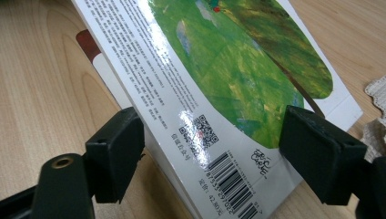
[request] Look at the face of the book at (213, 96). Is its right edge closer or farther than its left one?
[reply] farther
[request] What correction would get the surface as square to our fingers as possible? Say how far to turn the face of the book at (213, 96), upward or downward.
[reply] turn it 31 degrees down
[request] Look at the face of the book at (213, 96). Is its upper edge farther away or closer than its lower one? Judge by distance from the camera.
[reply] farther away
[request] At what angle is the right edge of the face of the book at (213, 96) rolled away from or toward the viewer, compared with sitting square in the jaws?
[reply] 16 degrees away
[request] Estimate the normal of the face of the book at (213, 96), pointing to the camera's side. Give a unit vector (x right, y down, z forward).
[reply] [0.29, -0.22, -0.93]
